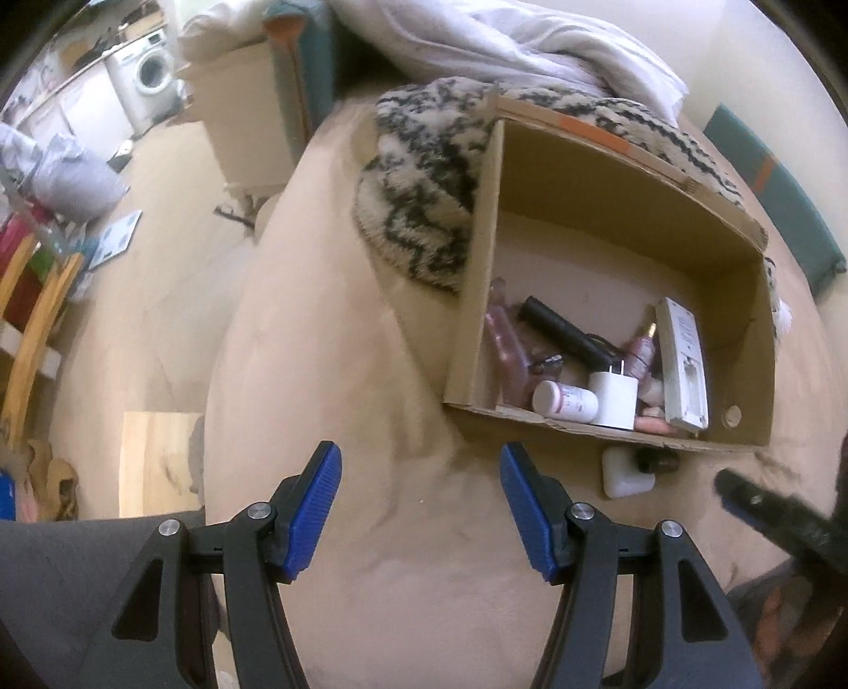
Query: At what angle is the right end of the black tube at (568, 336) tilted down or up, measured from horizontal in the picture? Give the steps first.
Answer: Ends: right (611, 371); left (523, 303)
Result: Down by 37 deg.
